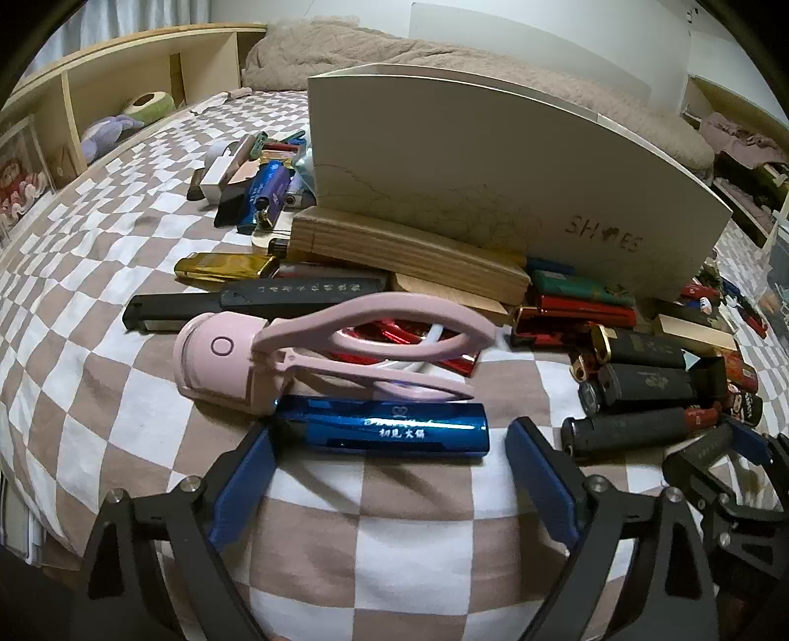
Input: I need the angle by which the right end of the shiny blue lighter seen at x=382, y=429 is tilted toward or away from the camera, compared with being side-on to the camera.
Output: 1 deg toward
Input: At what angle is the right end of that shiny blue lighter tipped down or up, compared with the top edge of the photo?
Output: 5 deg down
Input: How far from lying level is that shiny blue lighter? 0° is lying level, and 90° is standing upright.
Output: 1 deg
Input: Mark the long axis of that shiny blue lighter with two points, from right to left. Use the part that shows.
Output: x=490, y=434 and x=275, y=415
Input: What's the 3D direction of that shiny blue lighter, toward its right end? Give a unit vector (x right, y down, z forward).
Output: x=1.00, y=0.08, z=0.00
